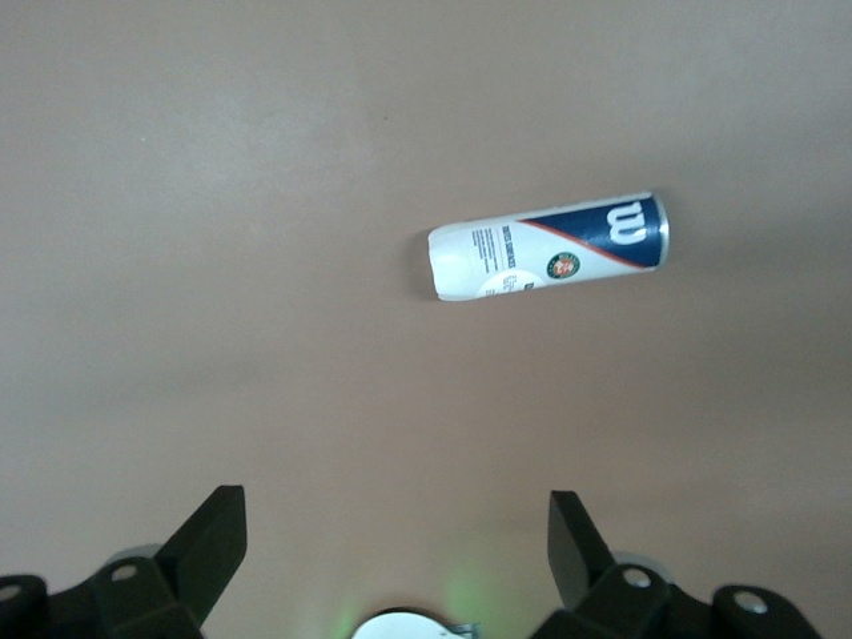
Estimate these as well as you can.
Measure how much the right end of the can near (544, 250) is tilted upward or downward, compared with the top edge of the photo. Upward by 9°.
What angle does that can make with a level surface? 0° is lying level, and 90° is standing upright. 1°.
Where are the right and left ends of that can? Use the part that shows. (668, 230) and (431, 268)
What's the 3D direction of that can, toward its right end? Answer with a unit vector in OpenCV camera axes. (0.98, -0.15, -0.10)
